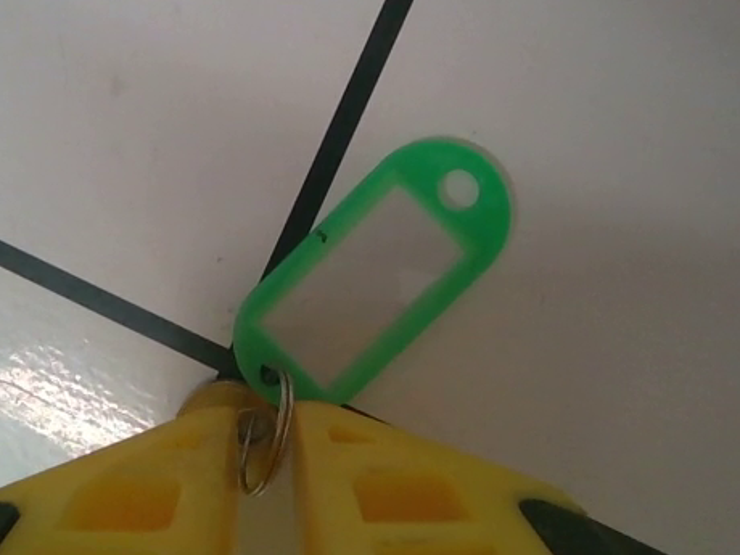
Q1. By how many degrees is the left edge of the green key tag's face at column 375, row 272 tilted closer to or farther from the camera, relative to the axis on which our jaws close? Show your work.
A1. Normal (right, down, forward): x=0.07, y=0.14, z=-0.99
Line between the fingertips: x=0.99, y=-0.03, z=0.17
Result: 6 degrees farther.

